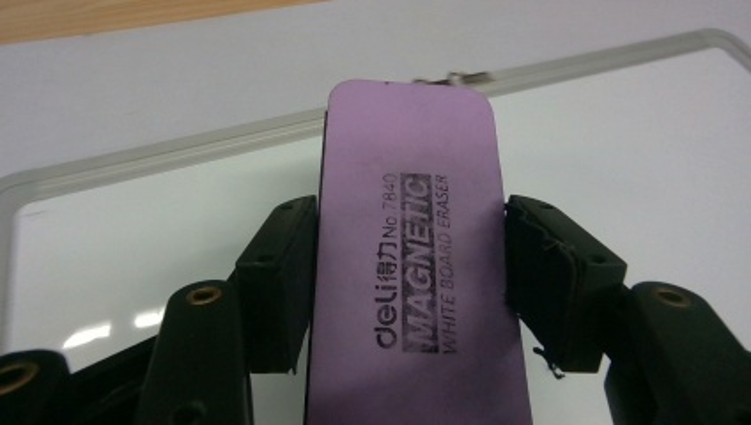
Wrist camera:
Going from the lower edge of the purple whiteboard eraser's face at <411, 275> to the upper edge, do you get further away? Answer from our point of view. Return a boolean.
True
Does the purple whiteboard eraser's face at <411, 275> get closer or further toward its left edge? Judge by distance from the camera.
Closer
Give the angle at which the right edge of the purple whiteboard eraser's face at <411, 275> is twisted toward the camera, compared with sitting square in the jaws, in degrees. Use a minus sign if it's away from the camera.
-6
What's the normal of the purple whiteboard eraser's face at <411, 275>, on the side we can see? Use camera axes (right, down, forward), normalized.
x=0.10, y=-0.40, z=-0.91
